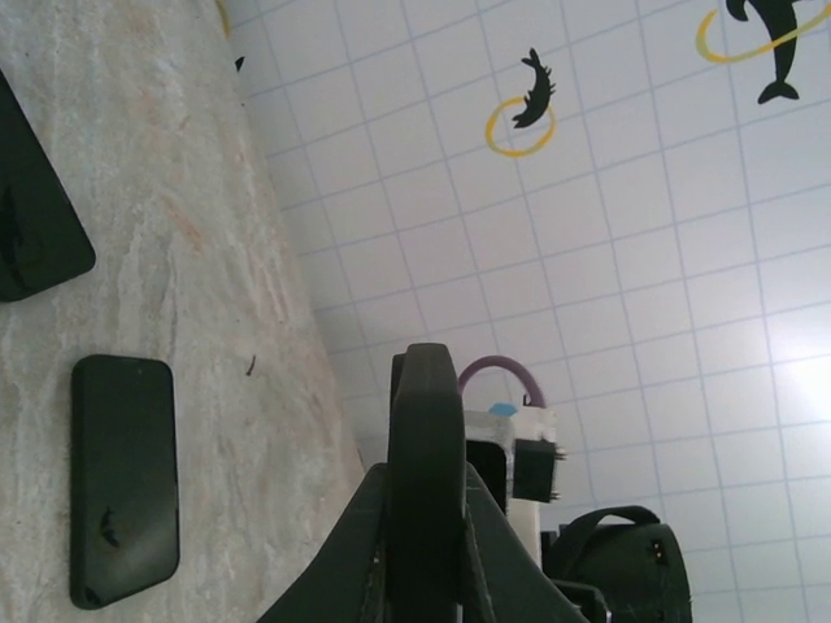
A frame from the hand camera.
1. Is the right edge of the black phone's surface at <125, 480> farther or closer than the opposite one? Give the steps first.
Normal (right, down, forward): x=0.93, y=-0.18, z=-0.32
Result: Farther
